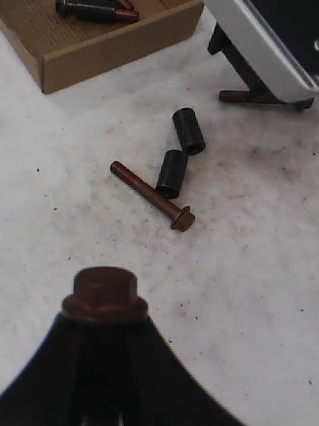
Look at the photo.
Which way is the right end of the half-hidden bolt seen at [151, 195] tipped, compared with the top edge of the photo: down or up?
down
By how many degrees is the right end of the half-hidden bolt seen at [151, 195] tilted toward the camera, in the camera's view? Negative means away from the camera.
19
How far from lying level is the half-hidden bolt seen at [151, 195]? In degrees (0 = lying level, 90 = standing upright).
7 deg
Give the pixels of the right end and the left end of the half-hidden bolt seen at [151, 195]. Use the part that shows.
[191, 225] and [111, 165]
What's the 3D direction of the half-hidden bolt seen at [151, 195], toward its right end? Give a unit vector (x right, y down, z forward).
[0.75, 0.59, -0.30]
